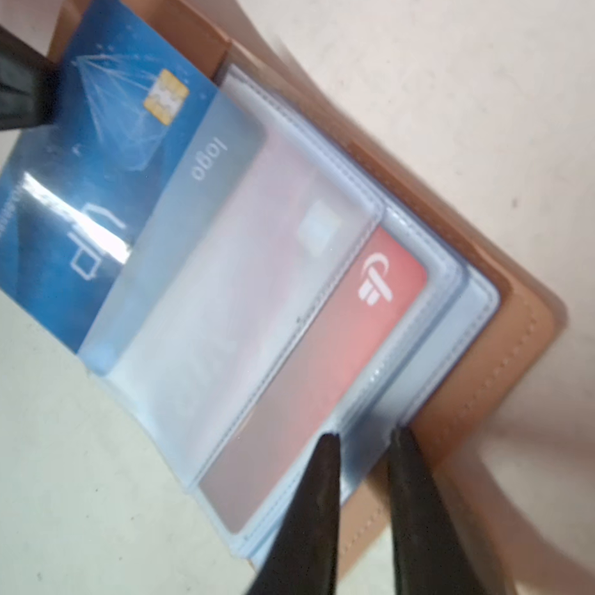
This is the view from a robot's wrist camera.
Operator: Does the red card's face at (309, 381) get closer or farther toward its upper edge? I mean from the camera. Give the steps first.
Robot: Normal (right, down, forward): [-0.48, 0.25, -0.84]
Result: Closer.
